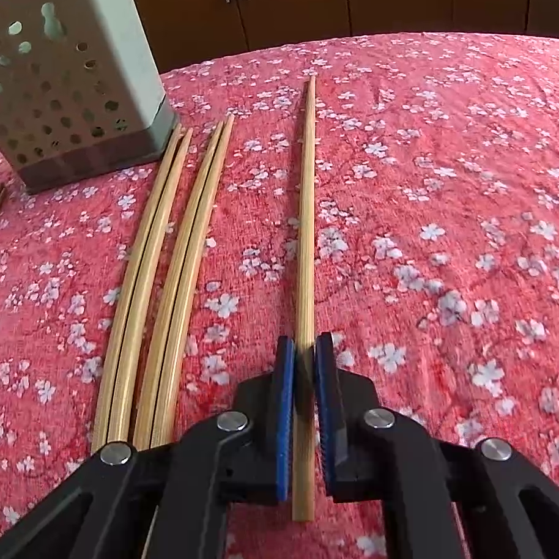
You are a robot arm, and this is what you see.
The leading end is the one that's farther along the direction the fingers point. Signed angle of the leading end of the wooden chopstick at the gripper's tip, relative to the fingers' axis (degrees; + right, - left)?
1
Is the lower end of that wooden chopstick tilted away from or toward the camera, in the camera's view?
Toward the camera.
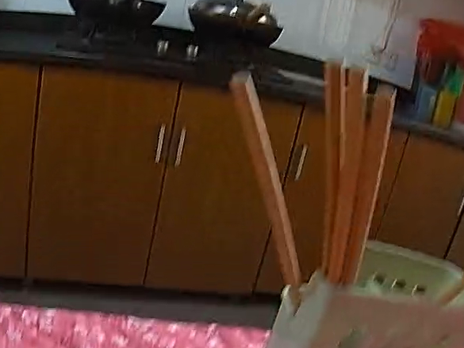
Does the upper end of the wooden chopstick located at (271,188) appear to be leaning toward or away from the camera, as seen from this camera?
Toward the camera.
